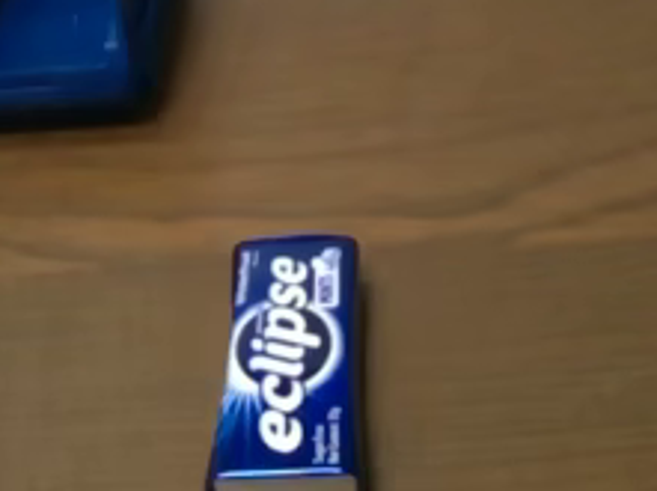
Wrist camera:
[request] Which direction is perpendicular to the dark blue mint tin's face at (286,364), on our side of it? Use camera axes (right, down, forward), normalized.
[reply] [-0.02, -0.69, -0.72]
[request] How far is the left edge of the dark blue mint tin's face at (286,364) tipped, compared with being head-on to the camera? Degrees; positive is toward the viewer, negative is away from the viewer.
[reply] -3
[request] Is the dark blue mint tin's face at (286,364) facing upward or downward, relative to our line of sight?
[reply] Up
